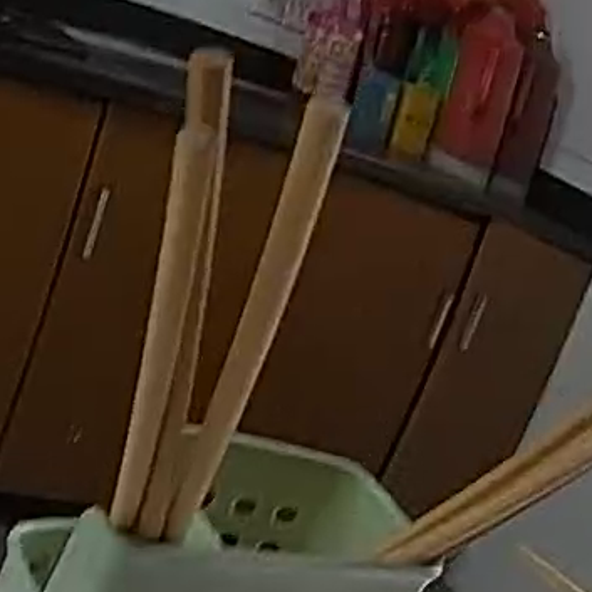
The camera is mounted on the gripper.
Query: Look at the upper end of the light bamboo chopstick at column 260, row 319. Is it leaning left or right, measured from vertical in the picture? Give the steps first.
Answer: Ends: upper column 333, row 93; lower column 169, row 541
Result: right
